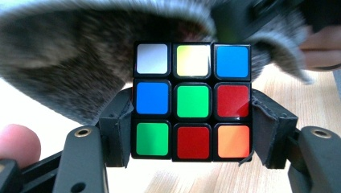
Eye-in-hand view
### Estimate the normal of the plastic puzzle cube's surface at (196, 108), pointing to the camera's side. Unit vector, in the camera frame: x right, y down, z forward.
(-0.02, -0.01, -1.00)

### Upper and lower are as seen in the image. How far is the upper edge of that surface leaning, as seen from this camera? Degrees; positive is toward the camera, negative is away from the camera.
3

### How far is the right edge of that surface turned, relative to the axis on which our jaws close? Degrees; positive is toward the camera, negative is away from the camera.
1

